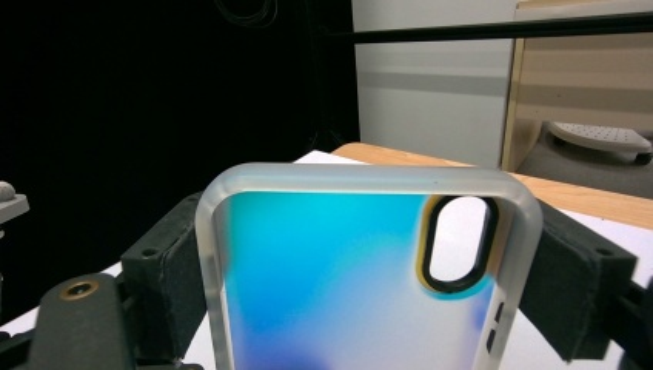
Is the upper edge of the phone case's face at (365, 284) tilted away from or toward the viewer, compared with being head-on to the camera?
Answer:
toward
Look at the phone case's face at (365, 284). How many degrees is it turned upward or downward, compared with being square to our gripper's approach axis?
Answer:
2° down
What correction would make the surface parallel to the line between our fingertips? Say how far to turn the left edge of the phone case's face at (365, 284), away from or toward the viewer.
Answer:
turn it 3° away from the viewer
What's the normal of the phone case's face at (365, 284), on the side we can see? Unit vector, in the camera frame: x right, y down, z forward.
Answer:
[0.06, 0.35, -0.93]
